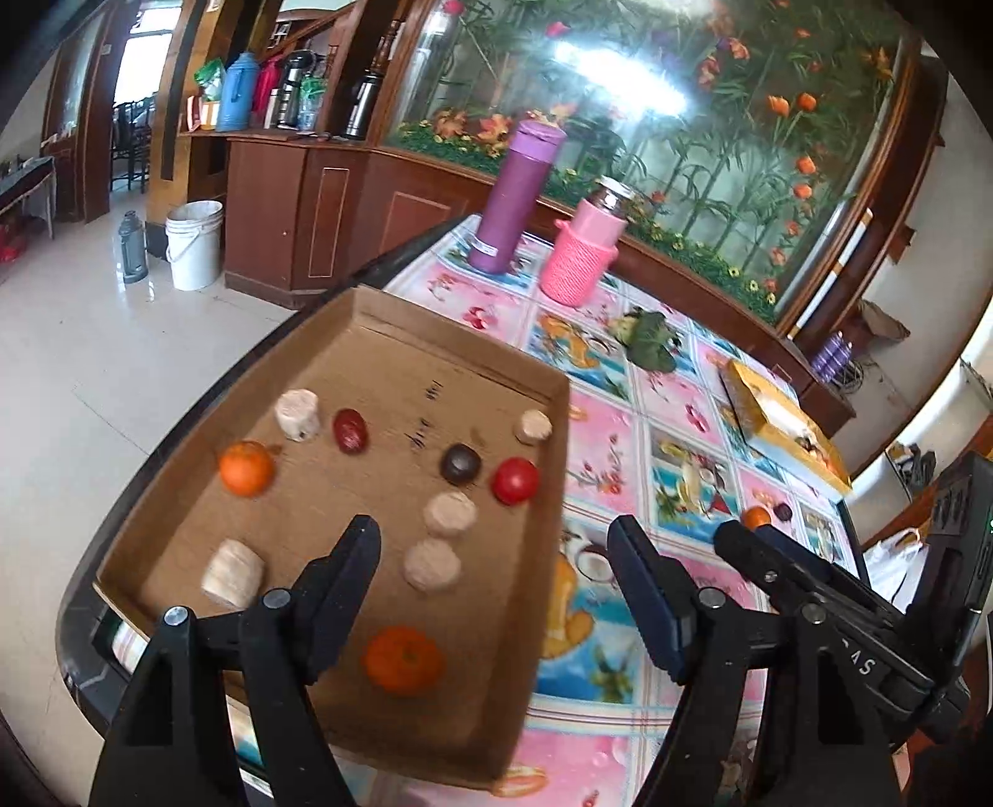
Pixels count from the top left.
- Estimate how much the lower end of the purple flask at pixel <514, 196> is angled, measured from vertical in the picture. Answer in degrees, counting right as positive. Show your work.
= Ends: lower <484, 271>; upper <546, 123>
Result: -23
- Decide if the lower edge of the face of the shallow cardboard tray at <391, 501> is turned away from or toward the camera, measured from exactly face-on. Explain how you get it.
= Normal (right, down, forward): [0.34, -0.69, -0.64]
Result: Toward
